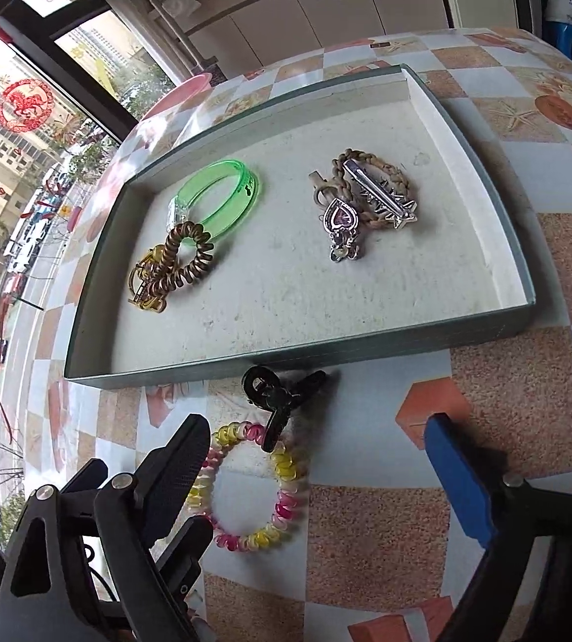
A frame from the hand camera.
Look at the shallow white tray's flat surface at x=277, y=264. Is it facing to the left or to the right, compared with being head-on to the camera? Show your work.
Normal (right, down, forward): (-0.43, -0.34, -0.84)
Result: Left.
